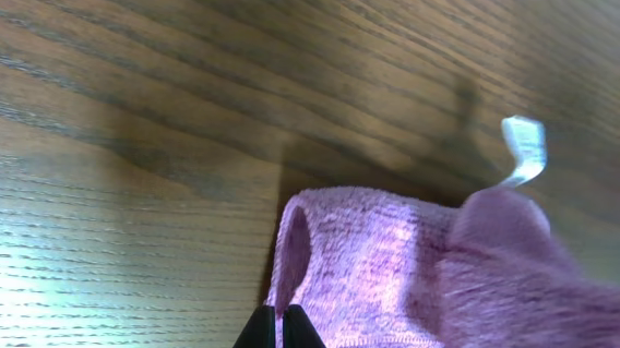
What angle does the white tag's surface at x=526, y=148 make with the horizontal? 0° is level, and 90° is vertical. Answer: 0°
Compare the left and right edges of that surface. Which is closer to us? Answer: the left edge
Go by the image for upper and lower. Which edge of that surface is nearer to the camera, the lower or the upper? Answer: the upper edge
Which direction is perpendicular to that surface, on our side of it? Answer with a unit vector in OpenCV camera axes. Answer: x=0.49, y=0.10, z=-0.86
